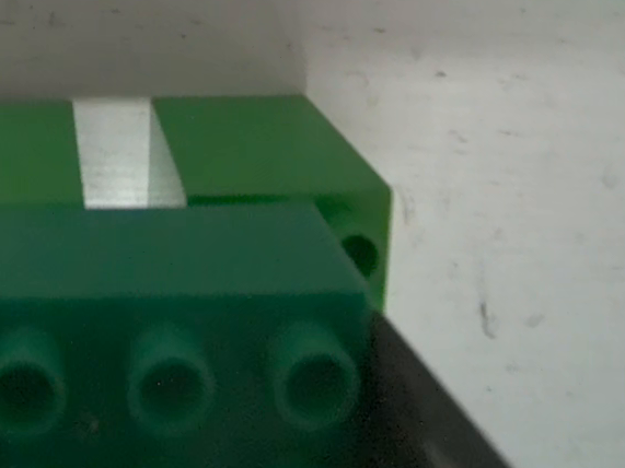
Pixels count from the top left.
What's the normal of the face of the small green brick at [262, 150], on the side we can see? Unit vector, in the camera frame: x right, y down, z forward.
[0.10, -0.87, -0.48]
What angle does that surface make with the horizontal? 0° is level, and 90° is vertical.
89°.
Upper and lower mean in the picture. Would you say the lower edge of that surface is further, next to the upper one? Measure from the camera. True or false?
False.
